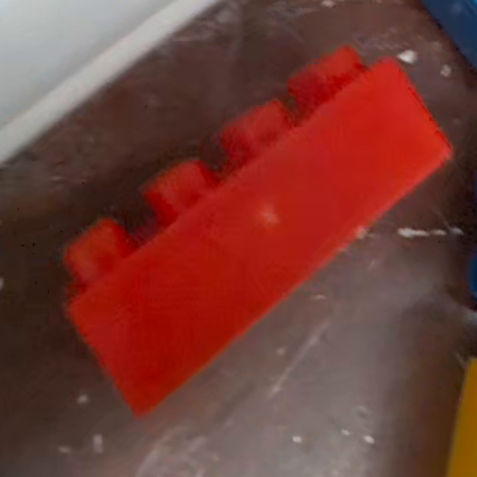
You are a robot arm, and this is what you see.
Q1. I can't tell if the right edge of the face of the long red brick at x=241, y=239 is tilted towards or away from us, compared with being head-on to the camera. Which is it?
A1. away from us

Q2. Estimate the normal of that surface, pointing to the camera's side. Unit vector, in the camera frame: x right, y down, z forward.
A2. (0.21, 0.08, -0.98)

